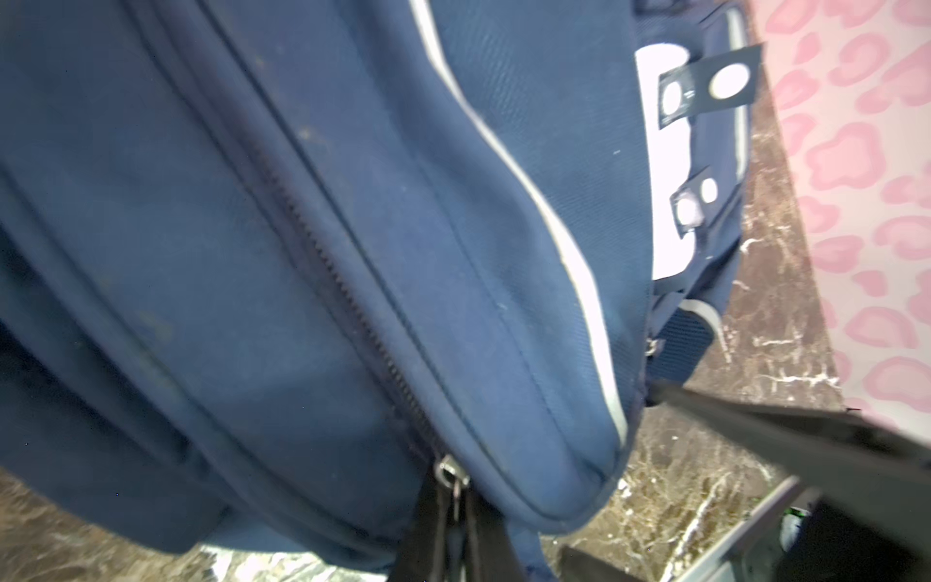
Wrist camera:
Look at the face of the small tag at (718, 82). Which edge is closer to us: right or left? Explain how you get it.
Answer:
Normal (right, down, forward): x=0.11, y=0.43, z=-0.90
Result: left
